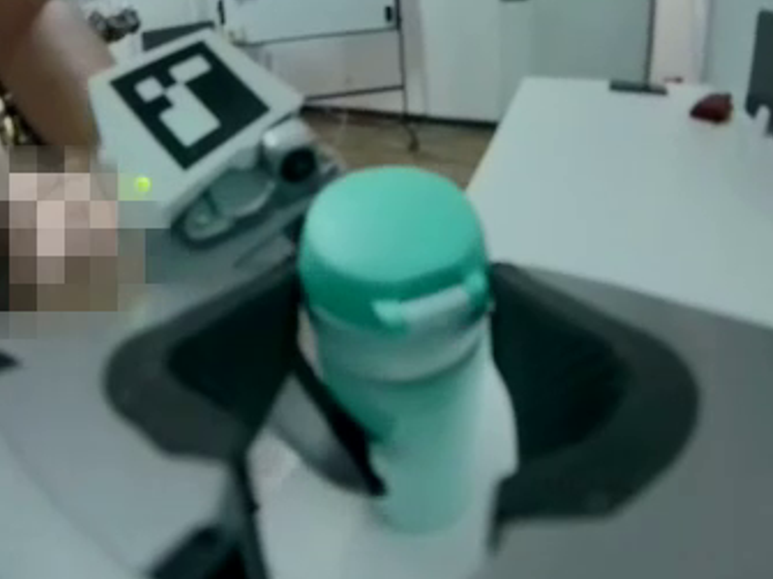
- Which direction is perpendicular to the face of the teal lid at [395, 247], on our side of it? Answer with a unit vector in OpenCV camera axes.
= (0.08, -0.33, -0.94)
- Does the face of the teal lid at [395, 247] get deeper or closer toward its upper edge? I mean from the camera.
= Deeper.
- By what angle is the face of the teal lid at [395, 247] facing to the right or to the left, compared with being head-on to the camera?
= 6° to the right.
